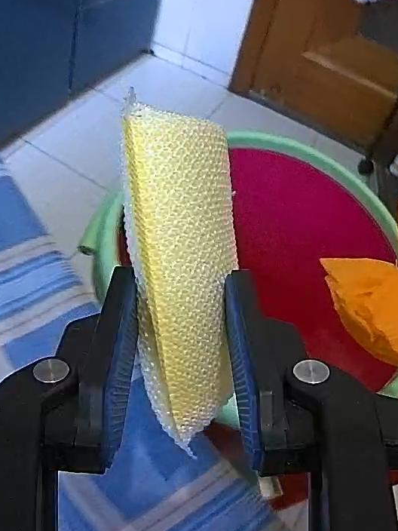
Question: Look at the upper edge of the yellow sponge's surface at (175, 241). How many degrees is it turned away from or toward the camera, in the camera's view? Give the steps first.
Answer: Normal (right, down, forward): (0.64, 0.05, -0.77)
Result: 1 degree toward.

